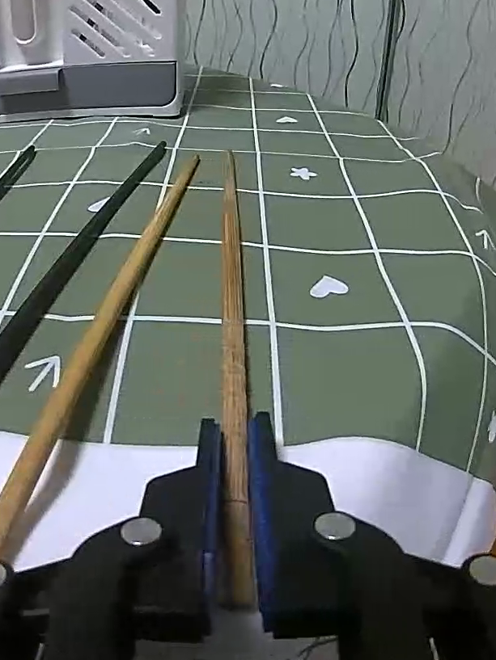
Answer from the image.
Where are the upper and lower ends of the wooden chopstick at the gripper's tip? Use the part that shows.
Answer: (x=230, y=151) and (x=238, y=608)
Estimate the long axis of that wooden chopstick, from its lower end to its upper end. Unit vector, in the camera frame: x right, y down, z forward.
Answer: x=-0.03, y=-0.65, z=0.76
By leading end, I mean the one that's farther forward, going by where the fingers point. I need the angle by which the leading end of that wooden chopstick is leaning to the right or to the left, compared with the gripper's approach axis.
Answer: 0 degrees
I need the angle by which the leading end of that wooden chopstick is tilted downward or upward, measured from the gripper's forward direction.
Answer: up by 24 degrees
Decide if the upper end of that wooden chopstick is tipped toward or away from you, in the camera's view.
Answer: away
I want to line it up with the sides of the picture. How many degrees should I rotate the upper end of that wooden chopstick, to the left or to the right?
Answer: turn it right by 1 degree
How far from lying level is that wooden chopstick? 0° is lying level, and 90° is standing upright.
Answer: 2 degrees
